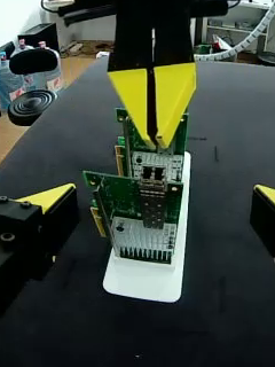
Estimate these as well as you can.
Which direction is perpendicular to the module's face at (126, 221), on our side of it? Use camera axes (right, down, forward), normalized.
[-0.21, 0.69, -0.70]

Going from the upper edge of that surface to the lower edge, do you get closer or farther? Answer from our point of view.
Farther

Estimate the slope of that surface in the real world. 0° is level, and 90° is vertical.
84 deg

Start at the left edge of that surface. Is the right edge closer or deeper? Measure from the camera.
Closer

